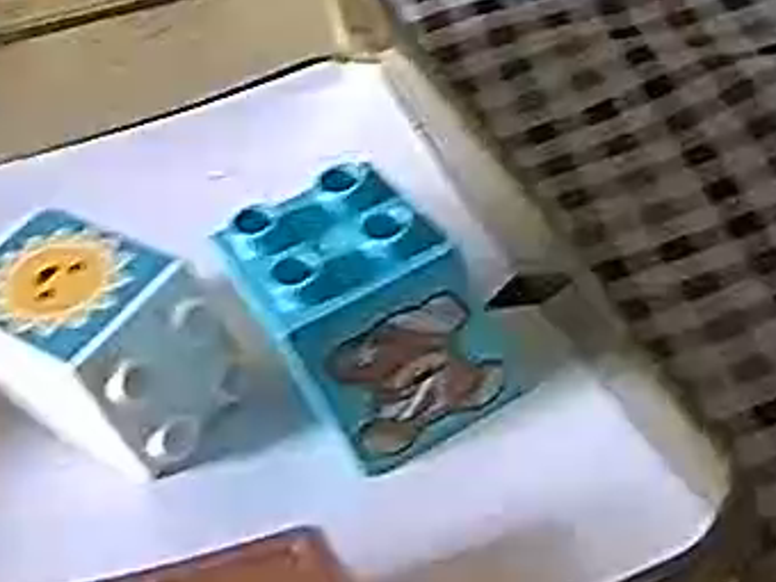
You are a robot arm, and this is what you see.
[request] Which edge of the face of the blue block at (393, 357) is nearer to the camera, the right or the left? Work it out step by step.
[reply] Normal (right, down, forward): (0.44, 0.49, -0.75)
Result: Left
